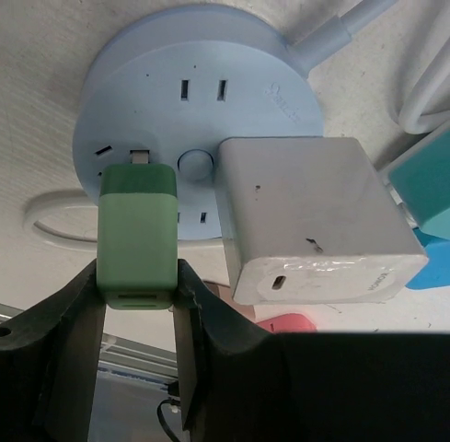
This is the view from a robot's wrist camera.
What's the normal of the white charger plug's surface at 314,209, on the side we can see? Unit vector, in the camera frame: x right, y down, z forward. (0.13, -0.64, -0.76)
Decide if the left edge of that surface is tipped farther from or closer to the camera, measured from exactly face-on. closer to the camera
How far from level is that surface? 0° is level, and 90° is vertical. 89 deg
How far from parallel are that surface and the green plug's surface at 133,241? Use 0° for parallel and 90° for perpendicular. 26 deg
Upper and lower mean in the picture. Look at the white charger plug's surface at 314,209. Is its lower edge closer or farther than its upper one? closer
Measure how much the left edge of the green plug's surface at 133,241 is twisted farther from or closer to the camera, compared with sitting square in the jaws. farther from the camera by 2 deg
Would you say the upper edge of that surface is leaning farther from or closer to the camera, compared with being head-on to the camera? farther from the camera
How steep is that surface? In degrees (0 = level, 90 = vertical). 63 deg
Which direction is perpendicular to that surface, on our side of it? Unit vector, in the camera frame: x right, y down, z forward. (0.15, -0.23, -0.96)
